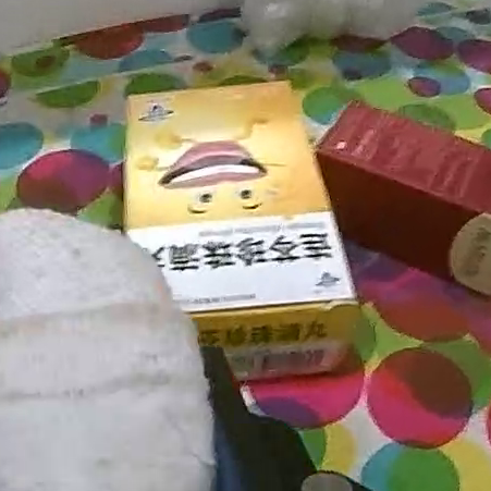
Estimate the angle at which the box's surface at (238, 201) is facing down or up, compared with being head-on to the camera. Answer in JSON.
{"direction": "up", "degrees": 46}

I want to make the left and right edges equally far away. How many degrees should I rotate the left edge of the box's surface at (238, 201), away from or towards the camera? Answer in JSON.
{"turn": "away", "degrees": 1}

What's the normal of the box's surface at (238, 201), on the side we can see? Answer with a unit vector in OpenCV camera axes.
x=0.02, y=-0.68, z=-0.74

